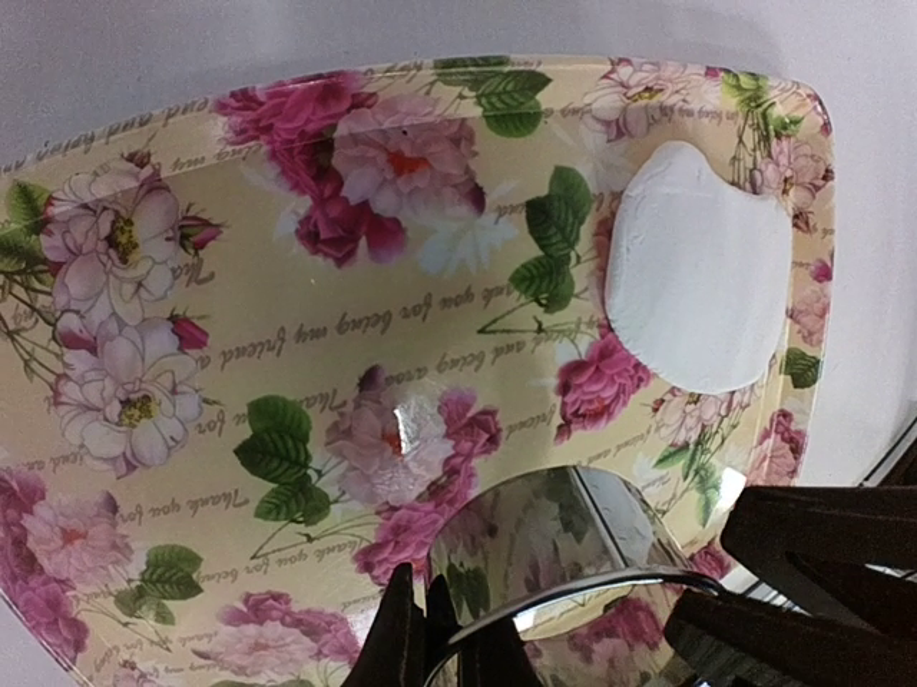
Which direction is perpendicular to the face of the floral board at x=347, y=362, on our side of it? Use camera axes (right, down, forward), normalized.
x=0.37, y=0.27, z=-0.89
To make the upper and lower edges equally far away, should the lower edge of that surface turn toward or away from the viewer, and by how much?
Turn it toward the viewer by 18 degrees.
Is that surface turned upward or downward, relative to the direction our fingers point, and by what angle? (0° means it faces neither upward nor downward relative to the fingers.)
Upward by 10 degrees.
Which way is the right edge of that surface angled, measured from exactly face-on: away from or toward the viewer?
Away from the viewer.
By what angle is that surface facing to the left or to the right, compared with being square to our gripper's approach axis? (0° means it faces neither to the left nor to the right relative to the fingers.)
To the right by 21 degrees.
